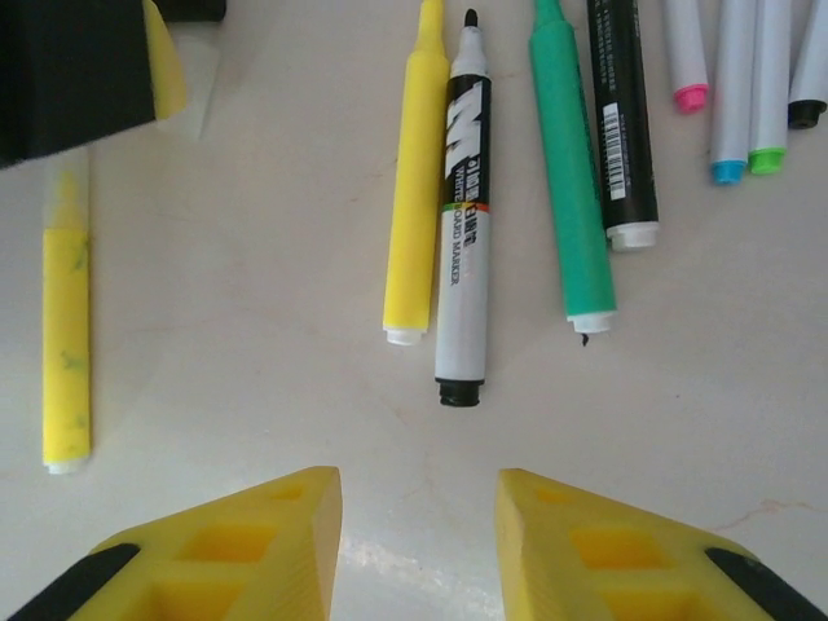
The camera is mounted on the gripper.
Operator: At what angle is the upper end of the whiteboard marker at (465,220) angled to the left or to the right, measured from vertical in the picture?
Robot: To the right by 1 degree.
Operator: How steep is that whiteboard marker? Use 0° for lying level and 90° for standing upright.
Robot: 1 degree.
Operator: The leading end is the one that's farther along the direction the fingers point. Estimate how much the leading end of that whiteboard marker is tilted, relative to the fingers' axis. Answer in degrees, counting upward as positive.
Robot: 63
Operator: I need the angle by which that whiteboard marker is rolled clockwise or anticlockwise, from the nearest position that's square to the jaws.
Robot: Clockwise by 1 degree.
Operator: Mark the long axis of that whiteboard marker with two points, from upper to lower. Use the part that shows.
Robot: (469,9) and (462,407)
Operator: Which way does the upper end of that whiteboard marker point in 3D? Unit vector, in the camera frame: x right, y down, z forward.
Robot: [0.02, -1.00, 0.00]
